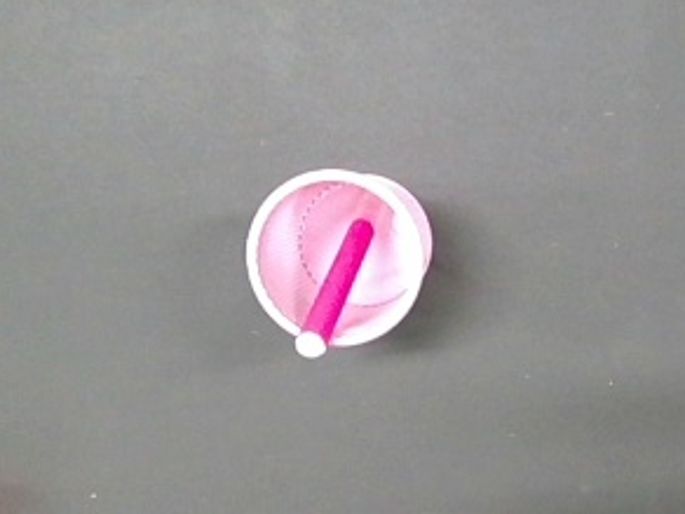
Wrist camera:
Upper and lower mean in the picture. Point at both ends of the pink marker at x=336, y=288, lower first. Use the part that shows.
x=305, y=356 and x=367, y=220
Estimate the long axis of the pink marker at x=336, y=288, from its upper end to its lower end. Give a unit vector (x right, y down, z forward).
[-0.30, 0.65, -0.70]
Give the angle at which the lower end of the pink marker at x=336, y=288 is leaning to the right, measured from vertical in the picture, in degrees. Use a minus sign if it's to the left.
-24
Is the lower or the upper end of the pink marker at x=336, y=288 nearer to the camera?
Lower.
